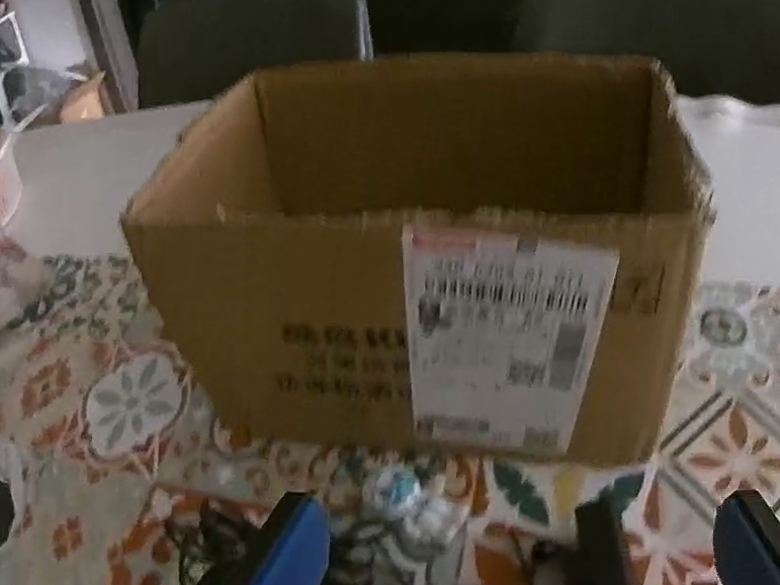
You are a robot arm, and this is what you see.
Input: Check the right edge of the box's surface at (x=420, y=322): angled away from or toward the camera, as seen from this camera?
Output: toward
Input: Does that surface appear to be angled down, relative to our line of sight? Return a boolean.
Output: true
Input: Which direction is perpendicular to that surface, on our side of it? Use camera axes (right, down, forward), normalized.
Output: x=-0.24, y=0.68, z=-0.69
